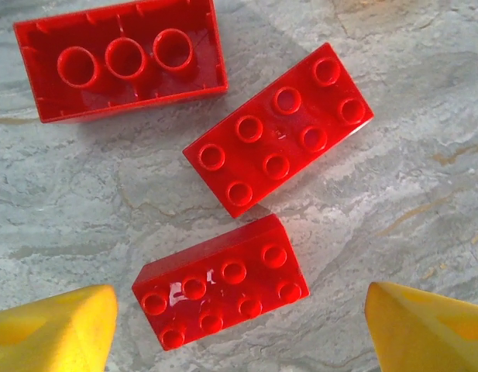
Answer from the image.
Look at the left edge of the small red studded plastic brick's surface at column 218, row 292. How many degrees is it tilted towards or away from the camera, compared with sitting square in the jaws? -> towards the camera by 3 degrees
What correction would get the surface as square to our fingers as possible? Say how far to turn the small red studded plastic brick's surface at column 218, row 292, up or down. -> turn it down by 15 degrees
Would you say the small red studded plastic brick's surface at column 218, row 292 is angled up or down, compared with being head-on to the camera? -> down
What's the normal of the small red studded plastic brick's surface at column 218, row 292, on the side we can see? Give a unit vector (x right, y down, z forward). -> [0.06, 0.18, -0.98]
